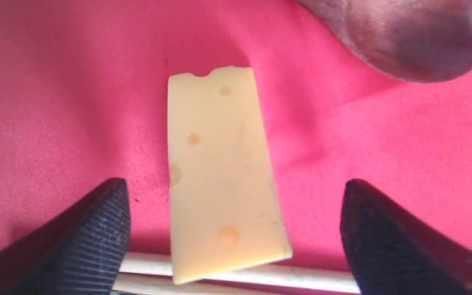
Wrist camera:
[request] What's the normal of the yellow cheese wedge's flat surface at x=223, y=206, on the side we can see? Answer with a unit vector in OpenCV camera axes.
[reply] [-0.14, -0.37, -0.92]
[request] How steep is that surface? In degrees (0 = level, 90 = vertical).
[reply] 34°.
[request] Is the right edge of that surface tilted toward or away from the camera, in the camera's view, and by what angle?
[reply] Toward the camera by 10°.
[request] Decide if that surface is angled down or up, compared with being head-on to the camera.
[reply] Up.
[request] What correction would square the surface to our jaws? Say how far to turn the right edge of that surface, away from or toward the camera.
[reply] Turn it away from the camera by 10°.
